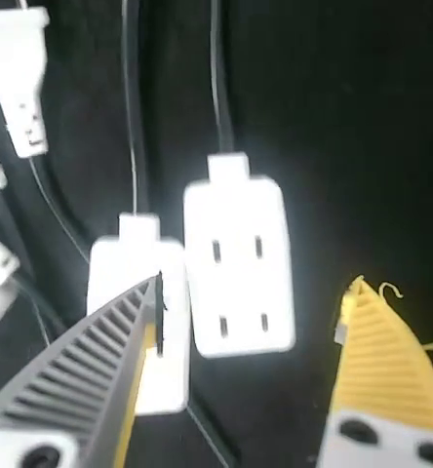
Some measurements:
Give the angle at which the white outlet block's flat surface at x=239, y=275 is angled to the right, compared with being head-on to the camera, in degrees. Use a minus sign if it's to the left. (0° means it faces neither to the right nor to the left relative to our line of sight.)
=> -1
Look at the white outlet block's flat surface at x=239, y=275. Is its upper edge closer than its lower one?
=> Yes
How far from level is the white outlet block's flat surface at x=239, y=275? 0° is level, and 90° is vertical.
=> 5 degrees
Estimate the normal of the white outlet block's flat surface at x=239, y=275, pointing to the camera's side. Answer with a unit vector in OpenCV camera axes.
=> (-0.07, 0.13, -0.99)
